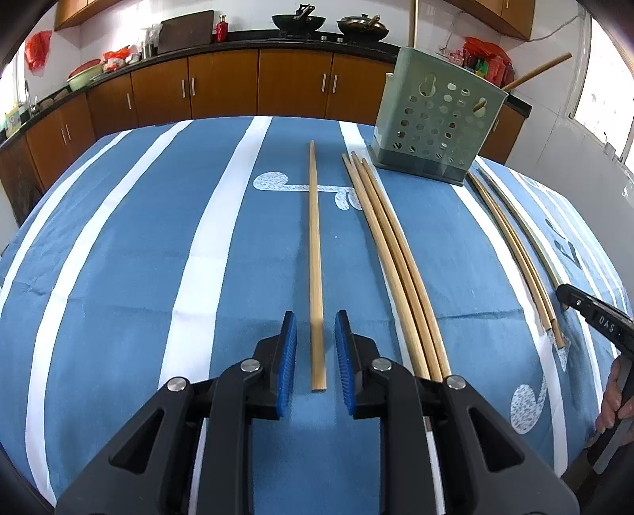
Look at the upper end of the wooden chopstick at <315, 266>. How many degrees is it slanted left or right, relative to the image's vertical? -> Left by 1 degree
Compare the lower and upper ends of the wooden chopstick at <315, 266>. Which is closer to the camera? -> The lower end
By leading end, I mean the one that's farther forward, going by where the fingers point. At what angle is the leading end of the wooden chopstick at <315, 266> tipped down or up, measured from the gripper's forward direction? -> Up by 36 degrees
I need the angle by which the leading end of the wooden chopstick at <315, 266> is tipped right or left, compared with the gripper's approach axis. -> Left by 1 degree
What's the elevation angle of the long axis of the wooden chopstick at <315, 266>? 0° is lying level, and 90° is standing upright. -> 1 degree
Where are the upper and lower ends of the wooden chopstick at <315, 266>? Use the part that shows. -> <312, 141> and <318, 390>
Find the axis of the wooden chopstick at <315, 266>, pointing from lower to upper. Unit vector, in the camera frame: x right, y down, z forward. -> x=-0.02, y=-0.78, z=0.63
